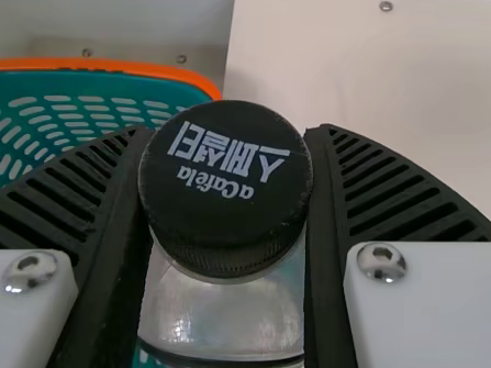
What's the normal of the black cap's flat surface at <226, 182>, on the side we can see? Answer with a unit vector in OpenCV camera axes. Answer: x=-0.01, y=-0.45, z=-0.90
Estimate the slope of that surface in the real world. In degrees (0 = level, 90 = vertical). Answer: 13 degrees
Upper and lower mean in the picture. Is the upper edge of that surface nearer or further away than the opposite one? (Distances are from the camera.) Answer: further away
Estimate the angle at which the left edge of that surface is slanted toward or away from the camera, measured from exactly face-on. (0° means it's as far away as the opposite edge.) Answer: away by 3 degrees
